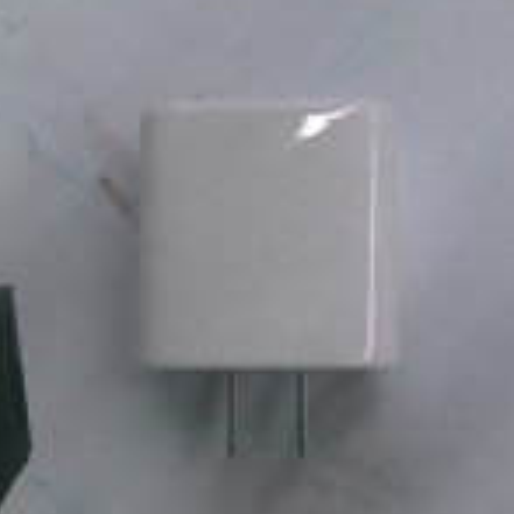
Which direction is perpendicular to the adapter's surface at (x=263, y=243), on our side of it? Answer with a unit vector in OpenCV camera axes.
(-0.07, -0.16, -0.99)
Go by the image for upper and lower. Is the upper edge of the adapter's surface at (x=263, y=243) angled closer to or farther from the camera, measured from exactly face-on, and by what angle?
10 degrees farther from the camera
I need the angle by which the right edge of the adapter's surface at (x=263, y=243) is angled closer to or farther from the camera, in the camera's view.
3 degrees closer to the camera
